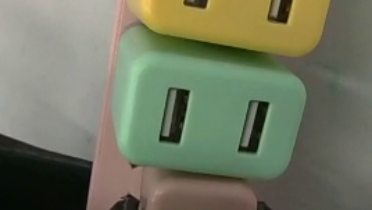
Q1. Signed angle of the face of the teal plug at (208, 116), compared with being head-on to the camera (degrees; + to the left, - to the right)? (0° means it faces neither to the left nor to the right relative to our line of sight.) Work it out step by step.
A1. Normal (right, down, forward): [0.08, 0.29, -0.95]
Result: -7

